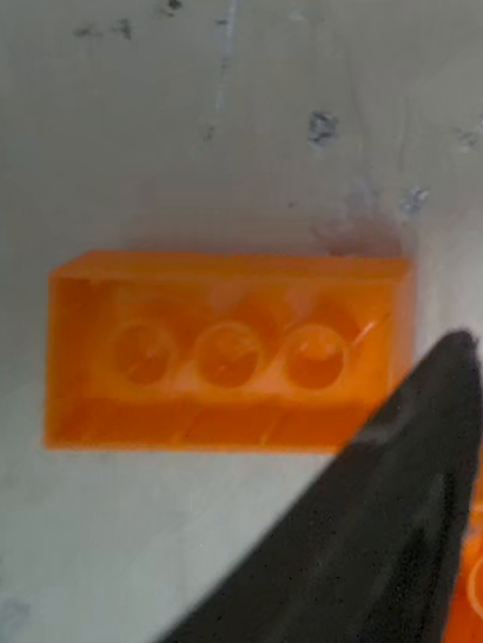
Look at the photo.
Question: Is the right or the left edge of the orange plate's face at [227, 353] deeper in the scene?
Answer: the left edge

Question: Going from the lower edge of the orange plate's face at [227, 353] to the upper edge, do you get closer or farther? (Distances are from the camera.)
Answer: closer

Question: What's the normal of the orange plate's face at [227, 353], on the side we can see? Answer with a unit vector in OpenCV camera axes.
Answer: x=-0.42, y=0.43, z=-0.80

